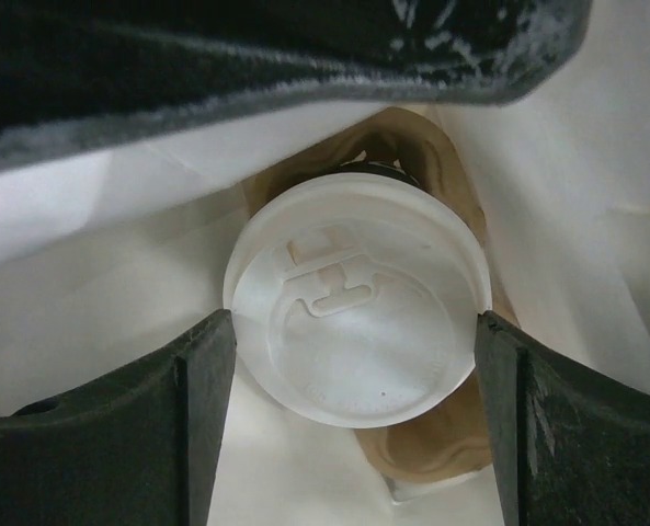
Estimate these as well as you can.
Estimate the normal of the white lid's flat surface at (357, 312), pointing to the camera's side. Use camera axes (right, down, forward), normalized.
[-0.07, 0.33, -0.94]
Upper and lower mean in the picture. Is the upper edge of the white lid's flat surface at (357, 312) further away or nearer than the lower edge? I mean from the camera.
nearer
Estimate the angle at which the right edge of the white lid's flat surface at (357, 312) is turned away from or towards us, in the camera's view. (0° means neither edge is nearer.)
0°
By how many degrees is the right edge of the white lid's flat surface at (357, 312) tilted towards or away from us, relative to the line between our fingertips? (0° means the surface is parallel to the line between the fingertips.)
0°
